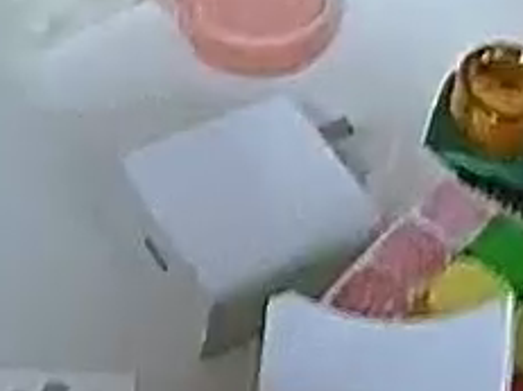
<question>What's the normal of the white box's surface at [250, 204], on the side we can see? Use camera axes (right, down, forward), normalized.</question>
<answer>(0.09, -0.62, -0.78)</answer>
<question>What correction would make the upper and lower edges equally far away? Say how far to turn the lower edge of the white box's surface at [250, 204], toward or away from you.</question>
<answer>turn it away from me by 38 degrees</answer>
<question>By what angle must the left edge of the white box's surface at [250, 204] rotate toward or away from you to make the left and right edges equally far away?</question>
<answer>turn it away from me by 6 degrees</answer>
